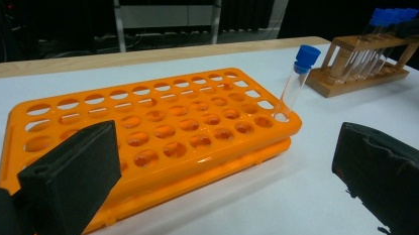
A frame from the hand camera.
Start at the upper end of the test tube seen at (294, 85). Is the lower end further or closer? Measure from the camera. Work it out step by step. Ends: lower (278, 120); upper (312, 46)
Axis, upper to lower (right, down, forward): x=-0.14, y=0.75, z=0.64
Result: further
